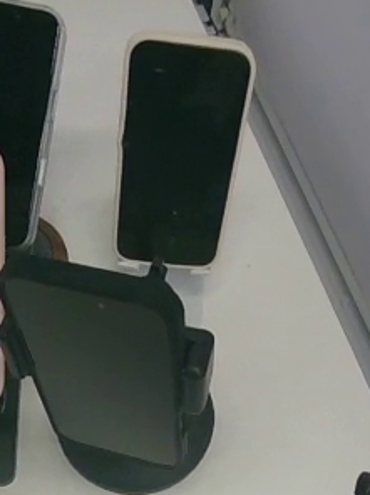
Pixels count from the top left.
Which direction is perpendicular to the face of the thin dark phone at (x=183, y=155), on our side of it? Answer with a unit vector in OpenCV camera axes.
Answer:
(0.01, 0.56, -0.83)
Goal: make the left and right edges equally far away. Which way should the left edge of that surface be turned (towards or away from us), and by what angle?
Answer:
0°
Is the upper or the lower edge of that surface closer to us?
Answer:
Upper
